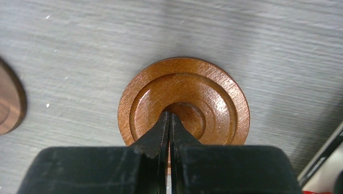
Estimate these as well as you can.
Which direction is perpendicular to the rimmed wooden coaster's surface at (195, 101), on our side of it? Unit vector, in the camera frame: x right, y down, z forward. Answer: (-0.12, 0.30, -0.95)
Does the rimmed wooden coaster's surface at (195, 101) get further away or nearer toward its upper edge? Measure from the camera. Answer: nearer
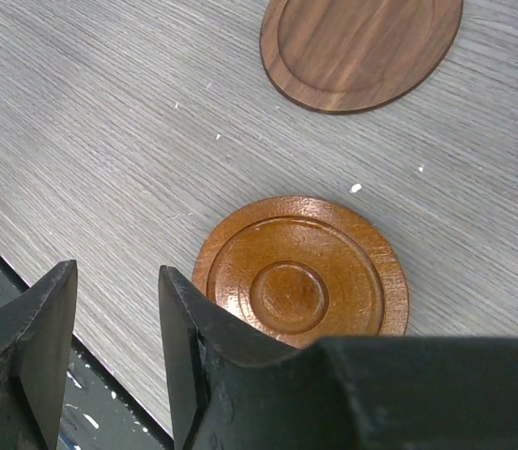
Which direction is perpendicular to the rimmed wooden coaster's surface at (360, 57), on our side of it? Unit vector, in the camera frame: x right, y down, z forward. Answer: (-0.19, 0.00, -0.98)
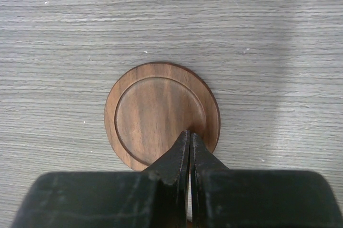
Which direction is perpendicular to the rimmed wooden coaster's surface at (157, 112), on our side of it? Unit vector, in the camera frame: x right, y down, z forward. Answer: (-0.25, 0.18, -0.95)
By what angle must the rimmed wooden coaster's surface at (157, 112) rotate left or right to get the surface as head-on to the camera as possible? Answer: turn it 18 deg right
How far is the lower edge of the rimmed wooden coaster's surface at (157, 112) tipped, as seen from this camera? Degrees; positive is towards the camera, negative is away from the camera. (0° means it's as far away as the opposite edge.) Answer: -10
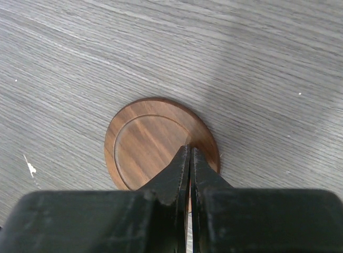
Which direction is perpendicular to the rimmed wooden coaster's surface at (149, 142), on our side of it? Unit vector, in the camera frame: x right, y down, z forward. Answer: (-0.38, 0.22, -0.90)
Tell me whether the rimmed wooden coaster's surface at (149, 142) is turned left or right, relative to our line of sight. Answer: left
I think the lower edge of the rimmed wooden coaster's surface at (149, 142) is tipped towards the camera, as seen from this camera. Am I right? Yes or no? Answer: no
